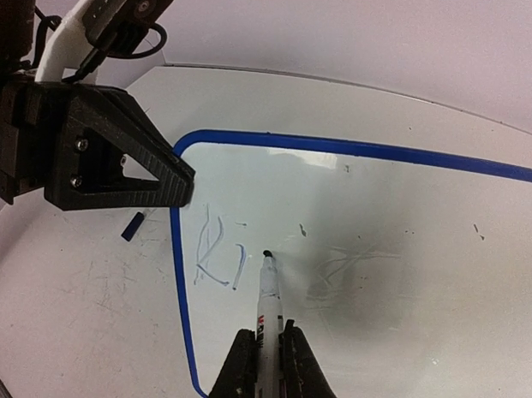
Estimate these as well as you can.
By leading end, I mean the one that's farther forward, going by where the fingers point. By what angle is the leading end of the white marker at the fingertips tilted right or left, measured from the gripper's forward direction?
Right by 1°.
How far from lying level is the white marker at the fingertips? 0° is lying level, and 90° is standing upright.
30°.
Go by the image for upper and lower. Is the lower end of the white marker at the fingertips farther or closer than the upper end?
Closer.
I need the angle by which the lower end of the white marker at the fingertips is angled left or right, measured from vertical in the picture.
0°.
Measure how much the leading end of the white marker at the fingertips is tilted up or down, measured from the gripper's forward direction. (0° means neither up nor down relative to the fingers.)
Down by 8°.
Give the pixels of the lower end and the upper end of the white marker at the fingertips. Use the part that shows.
column 268, row 397 and column 269, row 251
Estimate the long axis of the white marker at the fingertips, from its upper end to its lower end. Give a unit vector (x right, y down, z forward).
[-0.01, 0.34, -0.94]
